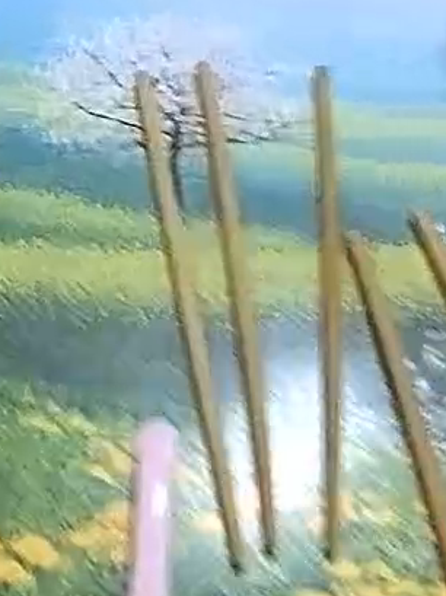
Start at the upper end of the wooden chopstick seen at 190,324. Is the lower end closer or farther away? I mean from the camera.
Closer
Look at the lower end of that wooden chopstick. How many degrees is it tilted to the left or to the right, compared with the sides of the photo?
11° to the right
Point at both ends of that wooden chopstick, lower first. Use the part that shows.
239,570 and 140,74
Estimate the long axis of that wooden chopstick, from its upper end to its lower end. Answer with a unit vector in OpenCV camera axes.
x=0.20, y=0.85, z=-0.49
